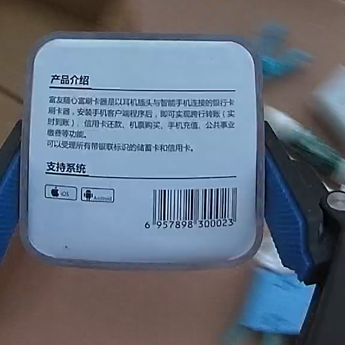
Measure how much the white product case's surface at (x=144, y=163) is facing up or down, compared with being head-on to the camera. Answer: 0 degrees
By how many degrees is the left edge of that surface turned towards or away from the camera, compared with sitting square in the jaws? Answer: towards the camera by 2 degrees
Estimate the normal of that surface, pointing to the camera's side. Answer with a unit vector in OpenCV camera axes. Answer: [0.12, 0.03, -0.99]
